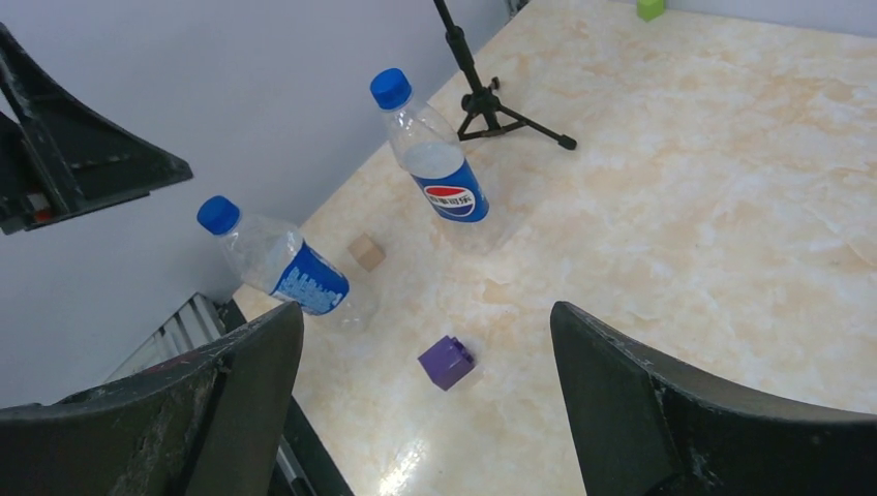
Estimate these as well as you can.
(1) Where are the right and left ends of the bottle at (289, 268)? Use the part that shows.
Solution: (368, 324) and (202, 206)
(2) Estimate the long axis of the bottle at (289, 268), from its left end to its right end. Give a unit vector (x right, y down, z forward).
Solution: x=0.46, y=0.53, z=0.71
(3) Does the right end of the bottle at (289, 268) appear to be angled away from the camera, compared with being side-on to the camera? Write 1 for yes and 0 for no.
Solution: 1
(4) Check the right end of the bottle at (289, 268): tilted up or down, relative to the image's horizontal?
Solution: down
